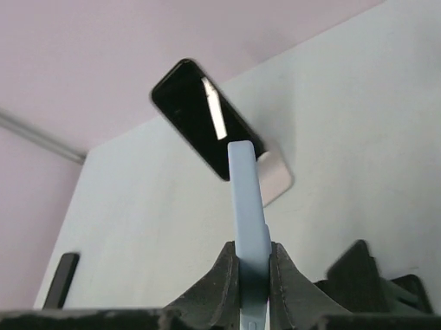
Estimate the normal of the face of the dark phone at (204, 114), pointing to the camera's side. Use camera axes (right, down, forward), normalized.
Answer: [-0.22, 0.29, -0.93]
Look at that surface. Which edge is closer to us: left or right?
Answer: Right
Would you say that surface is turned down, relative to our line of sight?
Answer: Yep
